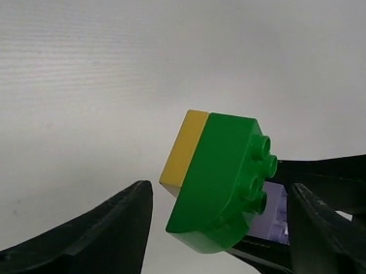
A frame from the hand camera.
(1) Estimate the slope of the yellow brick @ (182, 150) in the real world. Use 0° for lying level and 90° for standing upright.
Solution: 4°
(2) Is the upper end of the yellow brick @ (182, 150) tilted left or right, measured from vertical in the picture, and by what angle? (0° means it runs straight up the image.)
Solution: 22° right
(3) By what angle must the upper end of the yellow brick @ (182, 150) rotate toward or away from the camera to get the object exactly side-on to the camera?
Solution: turn it 16° toward the camera
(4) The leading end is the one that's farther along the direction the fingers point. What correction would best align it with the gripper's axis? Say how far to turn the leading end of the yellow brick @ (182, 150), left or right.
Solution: turn it 19° left
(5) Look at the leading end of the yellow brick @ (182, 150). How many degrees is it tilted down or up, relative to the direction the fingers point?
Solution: 19° up
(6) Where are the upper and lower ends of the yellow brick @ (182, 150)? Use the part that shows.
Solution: (199, 109) and (166, 192)
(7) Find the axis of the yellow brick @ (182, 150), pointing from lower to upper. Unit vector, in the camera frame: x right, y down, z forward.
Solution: x=0.36, y=-0.88, z=0.31
